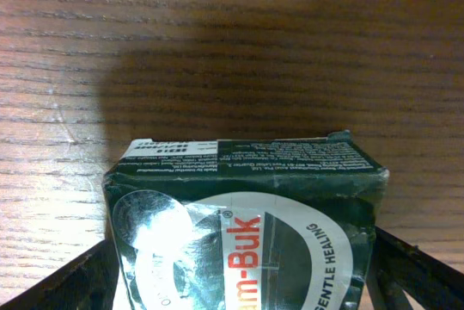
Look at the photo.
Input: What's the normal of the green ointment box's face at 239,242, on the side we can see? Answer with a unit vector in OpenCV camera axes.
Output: x=0.04, y=0.41, z=-0.91
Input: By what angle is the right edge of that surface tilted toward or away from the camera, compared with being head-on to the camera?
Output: Away by 4°
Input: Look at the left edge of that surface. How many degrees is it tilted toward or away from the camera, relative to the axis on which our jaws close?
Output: Toward by 2°
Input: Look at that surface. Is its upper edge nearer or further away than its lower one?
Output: Nearer
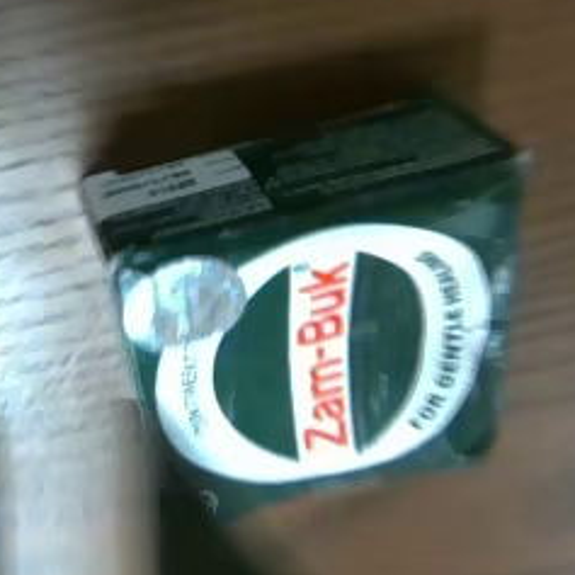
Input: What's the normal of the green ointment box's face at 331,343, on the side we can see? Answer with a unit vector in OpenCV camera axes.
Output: x=0.39, y=0.58, z=-0.72
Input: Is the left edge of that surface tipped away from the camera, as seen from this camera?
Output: No
